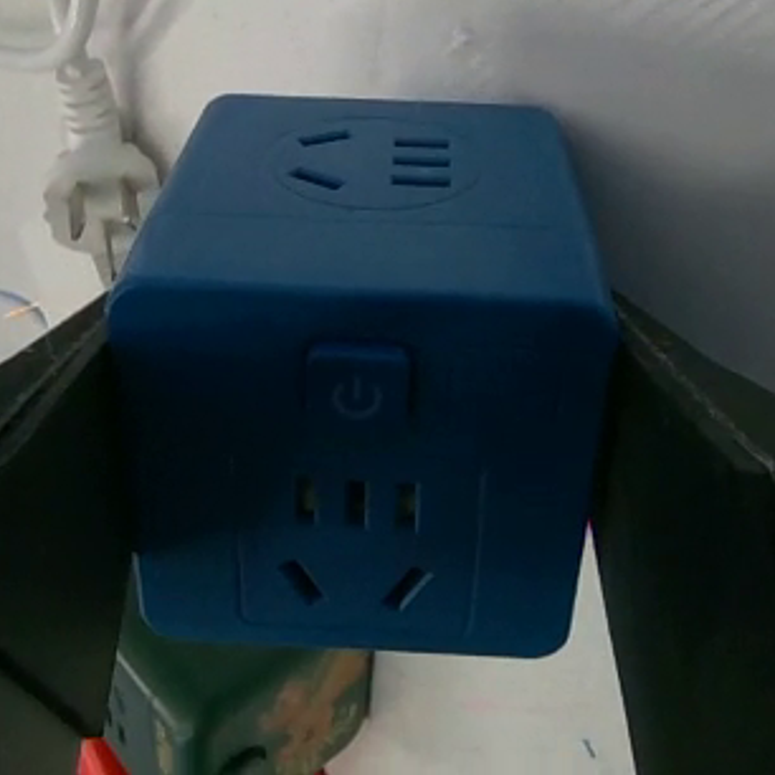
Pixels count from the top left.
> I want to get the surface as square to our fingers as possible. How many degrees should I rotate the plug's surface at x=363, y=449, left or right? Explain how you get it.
Normal (right, down, forward): [-0.05, 0.56, -0.83]
Fingers: [-0.01, -0.88, 0.47]
Result: Turn it 4° right
